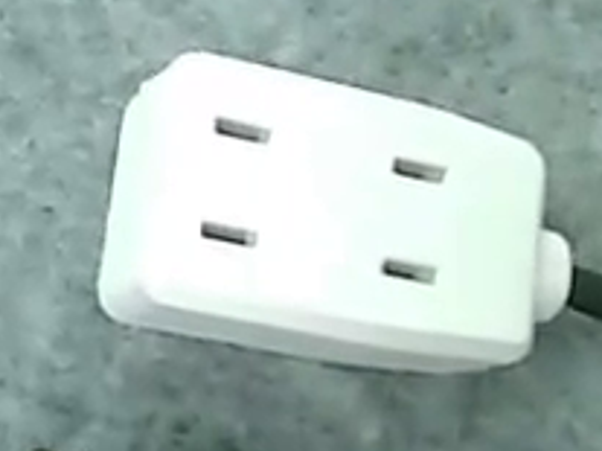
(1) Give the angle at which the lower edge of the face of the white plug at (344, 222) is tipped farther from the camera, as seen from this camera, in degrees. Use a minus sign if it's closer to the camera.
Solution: -11
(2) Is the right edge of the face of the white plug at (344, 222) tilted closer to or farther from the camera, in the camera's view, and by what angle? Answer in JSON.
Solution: {"direction": "farther", "degrees": 24}
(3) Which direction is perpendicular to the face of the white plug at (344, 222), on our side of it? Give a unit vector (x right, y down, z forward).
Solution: [0.38, -0.17, -0.91]
